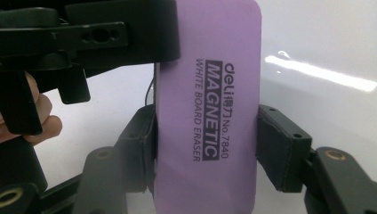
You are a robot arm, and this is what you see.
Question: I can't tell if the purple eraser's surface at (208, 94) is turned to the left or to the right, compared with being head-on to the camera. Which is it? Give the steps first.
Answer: Normal (right, down, forward): x=0.22, y=0.06, z=-0.97
Result: Right

